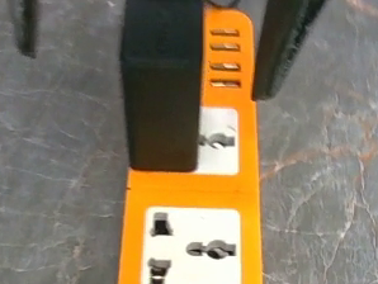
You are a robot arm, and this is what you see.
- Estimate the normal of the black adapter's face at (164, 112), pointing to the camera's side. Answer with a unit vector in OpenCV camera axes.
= [0.01, 0.71, -0.70]
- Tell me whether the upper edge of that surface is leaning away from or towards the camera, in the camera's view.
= towards
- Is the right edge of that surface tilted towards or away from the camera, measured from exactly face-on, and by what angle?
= towards by 2 degrees
